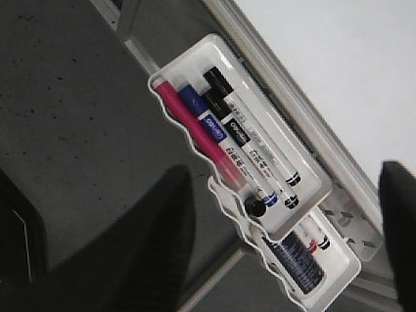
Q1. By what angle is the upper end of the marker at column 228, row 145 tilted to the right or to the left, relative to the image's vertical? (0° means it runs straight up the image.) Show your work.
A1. Ends: upper column 182, row 88; lower column 274, row 203
Result: left by 39 degrees

